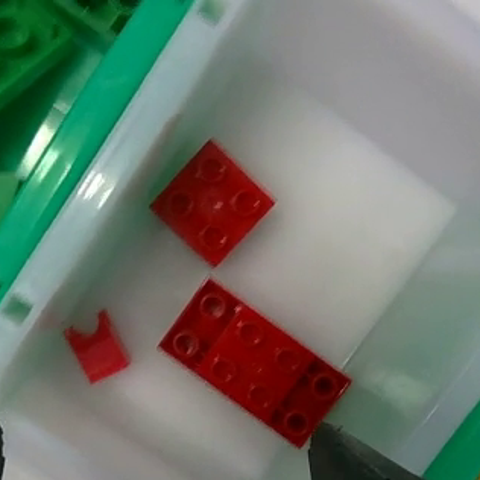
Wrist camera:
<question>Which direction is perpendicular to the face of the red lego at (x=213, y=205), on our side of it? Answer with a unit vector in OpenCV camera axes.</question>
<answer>[0.11, -0.04, -0.99]</answer>
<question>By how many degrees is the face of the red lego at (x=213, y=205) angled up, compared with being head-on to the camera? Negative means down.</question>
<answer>5</answer>
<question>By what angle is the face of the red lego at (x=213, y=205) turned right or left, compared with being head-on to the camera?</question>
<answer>4 deg right.</answer>
